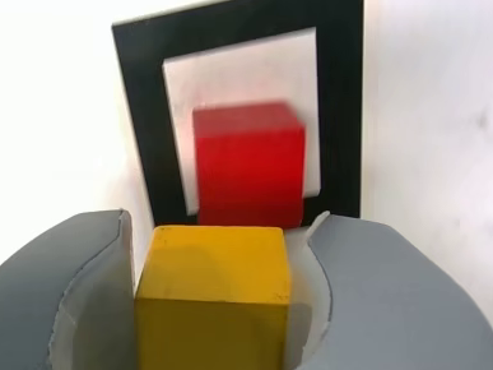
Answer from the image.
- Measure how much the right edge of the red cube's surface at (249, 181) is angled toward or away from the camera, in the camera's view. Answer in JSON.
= {"direction": "away", "degrees": 6}
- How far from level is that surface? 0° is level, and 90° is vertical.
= 2 deg
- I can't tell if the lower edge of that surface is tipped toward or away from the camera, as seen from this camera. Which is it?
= away
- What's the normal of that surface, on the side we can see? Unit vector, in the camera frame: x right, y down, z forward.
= x=0.10, y=0.35, z=-0.93
